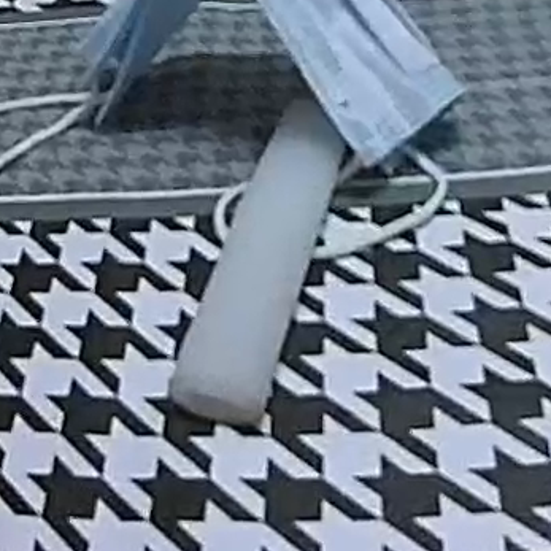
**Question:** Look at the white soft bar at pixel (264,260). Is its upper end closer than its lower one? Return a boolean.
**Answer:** False

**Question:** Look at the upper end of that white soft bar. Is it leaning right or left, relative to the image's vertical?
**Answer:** Right.

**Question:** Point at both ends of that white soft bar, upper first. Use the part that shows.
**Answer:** (322,100) and (207,419)

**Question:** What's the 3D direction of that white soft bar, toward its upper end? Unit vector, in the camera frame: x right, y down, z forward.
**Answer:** [0.25, -0.72, 0.64]

